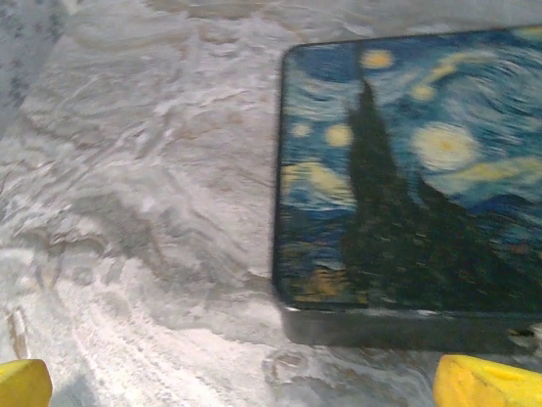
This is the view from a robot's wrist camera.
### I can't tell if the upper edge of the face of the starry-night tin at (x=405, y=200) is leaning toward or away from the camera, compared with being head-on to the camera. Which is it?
Away from the camera

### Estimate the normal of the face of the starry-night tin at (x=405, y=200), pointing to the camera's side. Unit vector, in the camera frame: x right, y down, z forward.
(-0.09, -0.52, -0.85)

